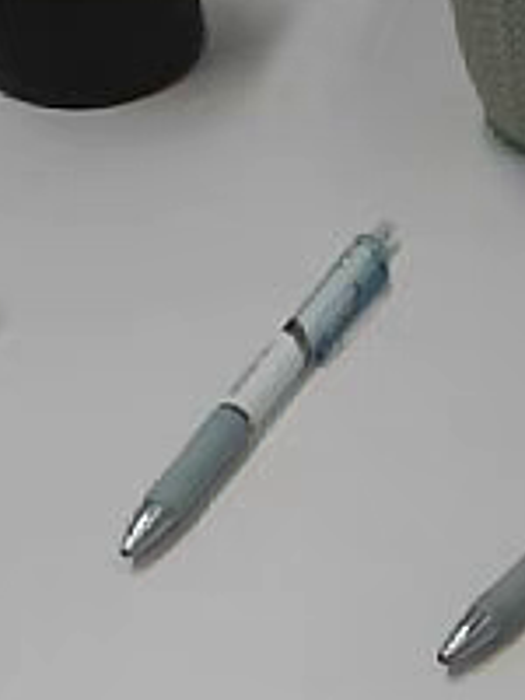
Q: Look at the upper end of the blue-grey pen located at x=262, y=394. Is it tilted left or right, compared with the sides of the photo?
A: Right
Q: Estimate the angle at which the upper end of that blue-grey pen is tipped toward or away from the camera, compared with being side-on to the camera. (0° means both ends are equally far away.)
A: 37° away from the camera
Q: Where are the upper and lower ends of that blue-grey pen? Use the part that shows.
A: x=395, y=230 and x=127, y=558
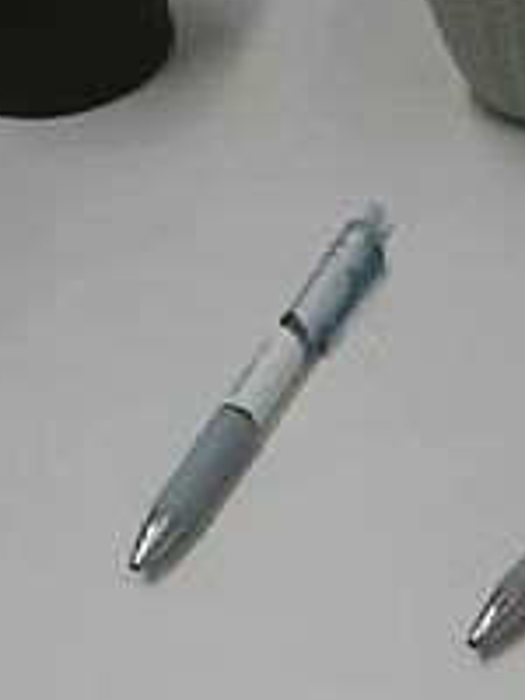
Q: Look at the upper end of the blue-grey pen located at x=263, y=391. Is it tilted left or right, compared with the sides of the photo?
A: Right
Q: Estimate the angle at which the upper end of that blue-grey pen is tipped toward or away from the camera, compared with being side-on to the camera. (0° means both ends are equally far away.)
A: 36° away from the camera
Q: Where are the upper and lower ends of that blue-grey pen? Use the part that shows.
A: x=387, y=211 and x=138, y=573
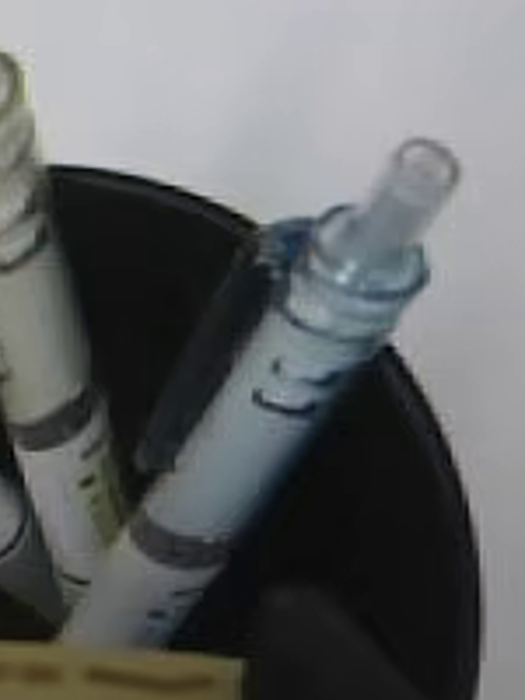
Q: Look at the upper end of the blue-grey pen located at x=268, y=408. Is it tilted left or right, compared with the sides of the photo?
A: Right
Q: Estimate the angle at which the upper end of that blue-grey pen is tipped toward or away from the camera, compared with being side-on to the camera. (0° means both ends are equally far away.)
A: 50° toward the camera
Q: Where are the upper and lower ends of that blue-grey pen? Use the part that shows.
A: x=446, y=149 and x=94, y=662
